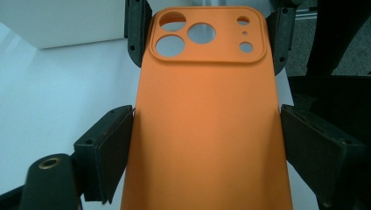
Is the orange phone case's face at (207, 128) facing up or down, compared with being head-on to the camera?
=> Up.
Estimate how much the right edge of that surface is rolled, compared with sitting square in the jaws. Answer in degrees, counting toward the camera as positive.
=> 1
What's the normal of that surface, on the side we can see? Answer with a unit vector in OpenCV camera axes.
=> x=-0.01, y=-0.38, z=-0.92
